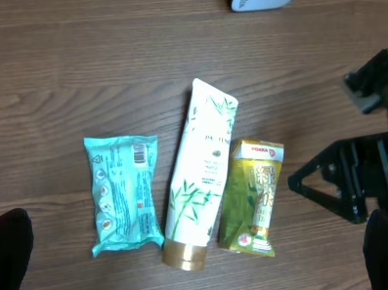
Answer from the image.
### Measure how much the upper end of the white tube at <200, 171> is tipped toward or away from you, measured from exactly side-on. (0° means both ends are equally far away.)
7 degrees away

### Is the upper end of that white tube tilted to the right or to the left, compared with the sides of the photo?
right

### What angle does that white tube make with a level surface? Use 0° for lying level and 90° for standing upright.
4 degrees

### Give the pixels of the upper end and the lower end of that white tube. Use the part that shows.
<215, 82> and <183, 269>

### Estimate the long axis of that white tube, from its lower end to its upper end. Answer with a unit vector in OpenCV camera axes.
x=0.17, y=-0.97, z=0.19

